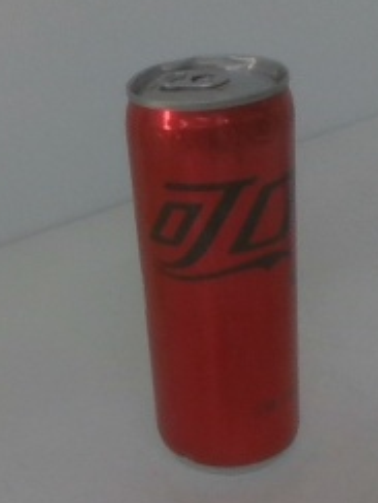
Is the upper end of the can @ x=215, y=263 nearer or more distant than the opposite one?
nearer

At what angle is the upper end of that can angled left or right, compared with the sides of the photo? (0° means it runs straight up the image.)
left by 4 degrees

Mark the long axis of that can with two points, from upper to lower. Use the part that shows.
x=201, y=56 and x=230, y=467

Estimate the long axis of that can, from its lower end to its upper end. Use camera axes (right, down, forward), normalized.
(-0.08, -0.88, -0.47)

